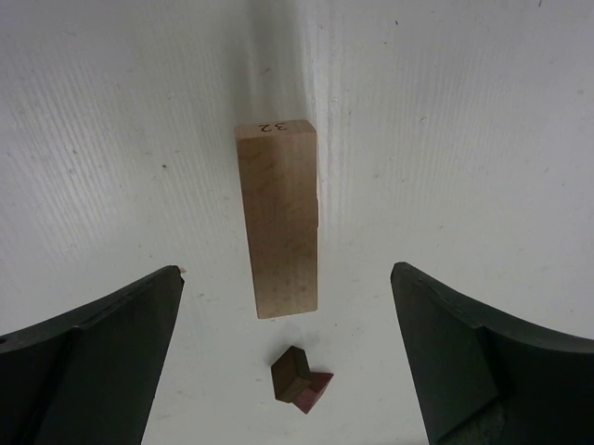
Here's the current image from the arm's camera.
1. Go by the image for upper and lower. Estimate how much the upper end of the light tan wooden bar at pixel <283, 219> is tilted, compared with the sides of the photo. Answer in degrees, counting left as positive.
2
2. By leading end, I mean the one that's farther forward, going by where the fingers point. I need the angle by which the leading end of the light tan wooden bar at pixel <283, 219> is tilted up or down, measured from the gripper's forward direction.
Up by 71°
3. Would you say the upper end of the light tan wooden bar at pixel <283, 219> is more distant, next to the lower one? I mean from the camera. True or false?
False
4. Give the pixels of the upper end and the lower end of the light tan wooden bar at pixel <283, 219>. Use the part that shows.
<280, 120> and <286, 317>
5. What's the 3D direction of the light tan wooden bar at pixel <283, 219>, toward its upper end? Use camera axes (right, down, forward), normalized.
(0.00, -0.86, -0.51)
